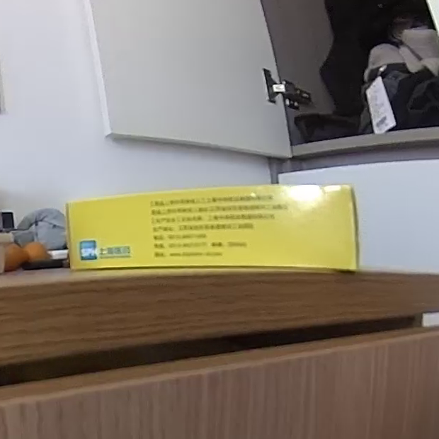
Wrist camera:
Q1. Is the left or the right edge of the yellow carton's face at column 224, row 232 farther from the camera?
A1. Left.

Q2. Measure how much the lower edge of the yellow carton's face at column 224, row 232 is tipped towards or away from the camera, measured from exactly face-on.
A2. Towards by 2°.

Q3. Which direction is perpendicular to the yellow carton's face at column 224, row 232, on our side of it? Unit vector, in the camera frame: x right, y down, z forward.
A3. x=-0.28, y=-0.06, z=-0.96

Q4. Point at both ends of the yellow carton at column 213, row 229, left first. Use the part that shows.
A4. column 67, row 238 and column 356, row 229

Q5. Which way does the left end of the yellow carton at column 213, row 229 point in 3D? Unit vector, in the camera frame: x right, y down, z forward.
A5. x=-0.96, y=0.07, z=0.28

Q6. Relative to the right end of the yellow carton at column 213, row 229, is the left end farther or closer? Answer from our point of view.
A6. Farther.

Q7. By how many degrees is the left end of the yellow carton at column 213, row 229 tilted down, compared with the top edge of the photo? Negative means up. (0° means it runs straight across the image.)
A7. 2

